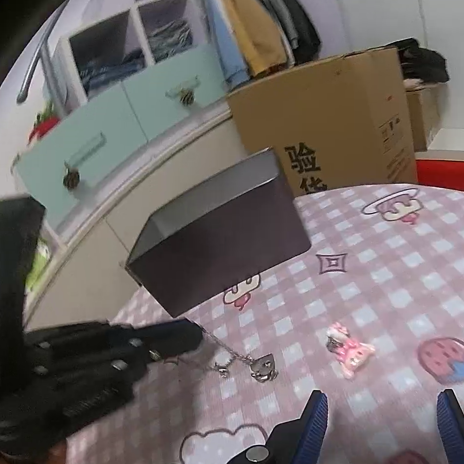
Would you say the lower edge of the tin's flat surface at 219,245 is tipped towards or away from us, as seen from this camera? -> Away.
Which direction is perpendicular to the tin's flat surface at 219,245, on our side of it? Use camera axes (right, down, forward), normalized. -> [-0.02, 0.47, -0.88]
